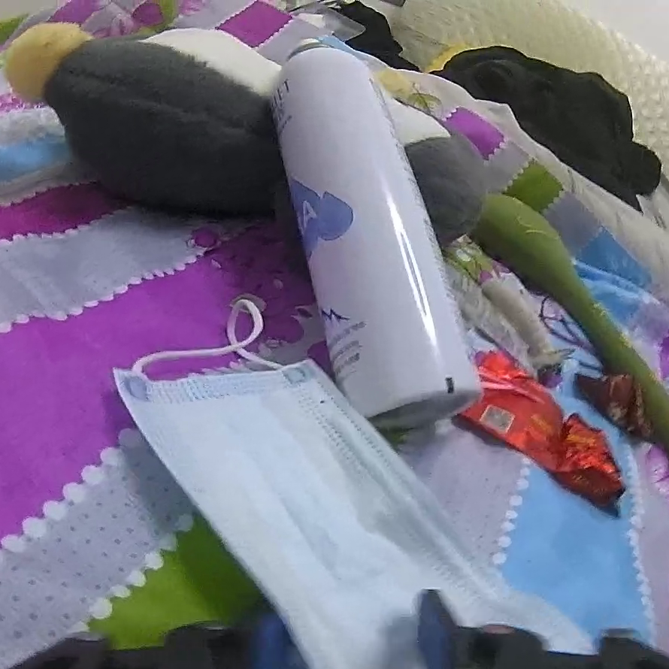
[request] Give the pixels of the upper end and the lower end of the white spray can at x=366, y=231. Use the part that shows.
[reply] x=308, y=45 and x=418, y=424
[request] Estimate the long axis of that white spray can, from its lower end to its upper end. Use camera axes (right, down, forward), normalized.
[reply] x=-0.21, y=-0.90, z=0.37
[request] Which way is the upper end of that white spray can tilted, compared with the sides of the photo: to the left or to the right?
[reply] left
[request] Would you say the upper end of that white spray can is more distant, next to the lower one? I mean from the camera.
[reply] yes
